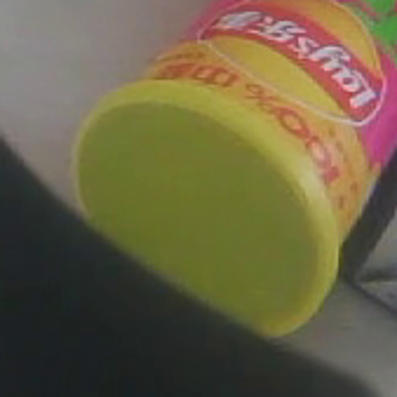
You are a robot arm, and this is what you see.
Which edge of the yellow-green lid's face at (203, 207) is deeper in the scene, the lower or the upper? the lower edge
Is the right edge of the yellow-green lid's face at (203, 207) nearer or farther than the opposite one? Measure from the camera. nearer
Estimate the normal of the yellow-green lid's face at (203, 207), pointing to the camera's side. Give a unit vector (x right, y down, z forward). (-0.42, 0.55, -0.72)
